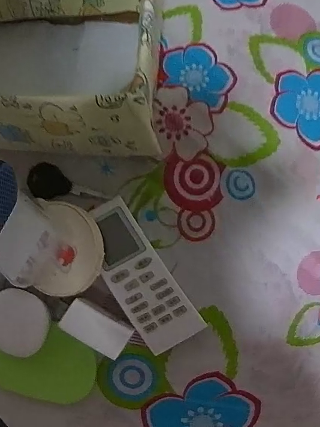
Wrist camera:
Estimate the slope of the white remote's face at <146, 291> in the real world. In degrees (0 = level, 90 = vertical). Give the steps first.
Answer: Normal (right, down, forward): (-0.05, -0.21, -0.98)
Up: (-0.04, -0.20, -0.98)
Result: 1°.
